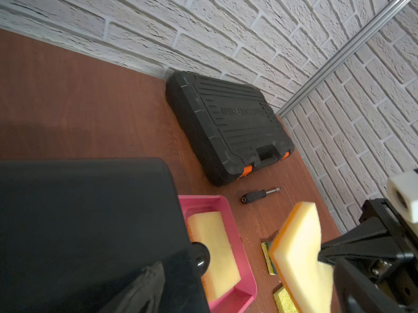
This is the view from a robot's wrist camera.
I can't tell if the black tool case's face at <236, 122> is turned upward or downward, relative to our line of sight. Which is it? upward
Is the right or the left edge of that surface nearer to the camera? the left edge
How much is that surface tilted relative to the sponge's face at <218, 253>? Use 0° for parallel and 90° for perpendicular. 17 degrees
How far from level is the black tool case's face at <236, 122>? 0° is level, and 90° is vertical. 1 degree
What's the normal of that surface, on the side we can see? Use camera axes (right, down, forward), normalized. [0.47, -0.52, -0.71]
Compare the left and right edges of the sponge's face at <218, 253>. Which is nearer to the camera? the left edge
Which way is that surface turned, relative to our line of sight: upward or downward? upward
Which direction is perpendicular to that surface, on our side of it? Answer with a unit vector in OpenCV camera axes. [0.70, -0.48, -0.53]
